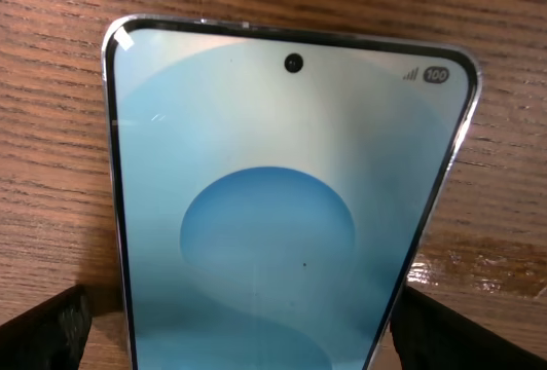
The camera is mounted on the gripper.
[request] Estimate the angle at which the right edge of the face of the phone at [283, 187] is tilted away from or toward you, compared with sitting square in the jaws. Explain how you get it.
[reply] Normal (right, down, forward): x=0.09, y=0.42, z=-0.90
Line between the fingertips: x=1.00, y=0.01, z=0.09
Result: away by 1 degree
